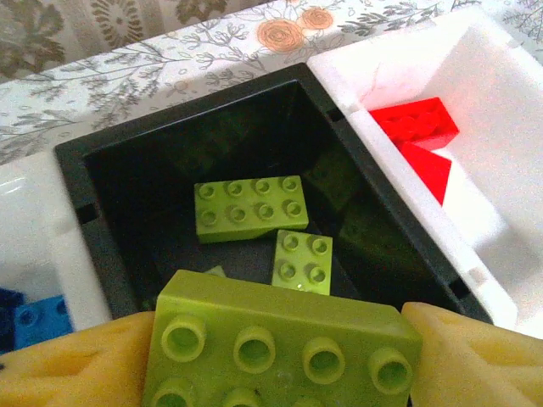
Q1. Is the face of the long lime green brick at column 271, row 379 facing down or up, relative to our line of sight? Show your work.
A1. Normal (right, down, forward): (0.01, 0.08, -1.00)
Result: down

